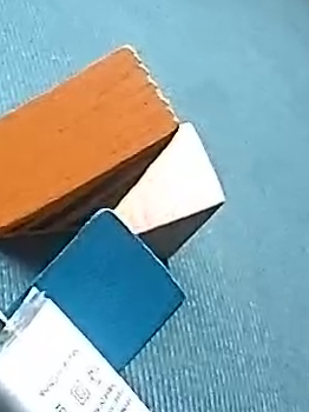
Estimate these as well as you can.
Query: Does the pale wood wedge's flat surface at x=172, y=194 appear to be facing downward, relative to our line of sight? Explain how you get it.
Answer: Normal (right, down, forward): (-0.06, -0.52, -0.85)
Result: Nope
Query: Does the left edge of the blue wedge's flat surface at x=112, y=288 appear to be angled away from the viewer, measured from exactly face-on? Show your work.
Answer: Normal (right, down, forward): (0.21, -0.15, -0.97)
Result: Nope
